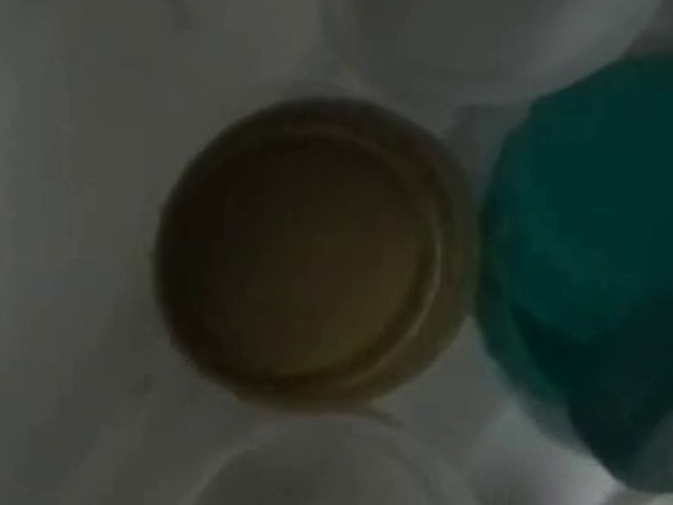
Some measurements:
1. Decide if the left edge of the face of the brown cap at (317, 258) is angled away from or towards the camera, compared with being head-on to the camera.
Towards
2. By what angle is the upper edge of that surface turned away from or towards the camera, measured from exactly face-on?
Away by 5 degrees
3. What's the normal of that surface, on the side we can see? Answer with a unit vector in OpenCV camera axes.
(0.25, -0.09, -0.96)
